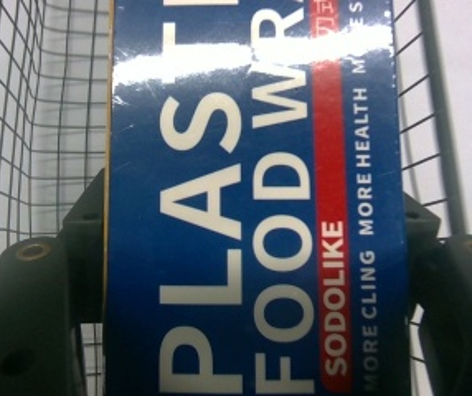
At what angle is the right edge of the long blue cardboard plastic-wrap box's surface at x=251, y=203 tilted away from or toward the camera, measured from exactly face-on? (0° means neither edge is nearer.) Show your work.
Normal (right, down, forward): [0.04, -0.10, -0.99]
Result: 5° away
